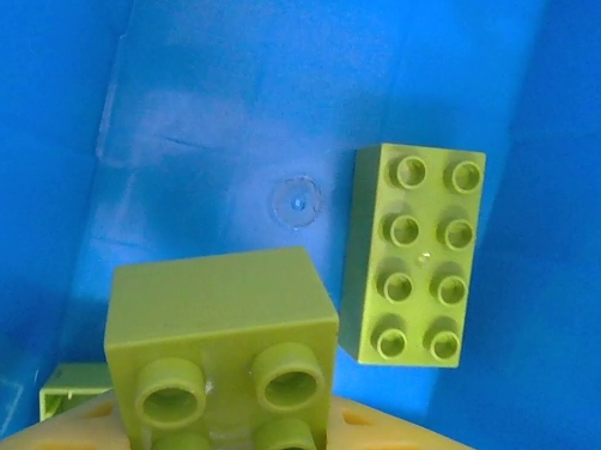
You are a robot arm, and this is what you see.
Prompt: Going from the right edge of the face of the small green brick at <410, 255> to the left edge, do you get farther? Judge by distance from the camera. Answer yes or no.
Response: no

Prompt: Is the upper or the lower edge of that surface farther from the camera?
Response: the lower edge

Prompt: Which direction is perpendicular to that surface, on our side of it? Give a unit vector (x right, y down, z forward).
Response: (0.20, 0.08, -0.98)

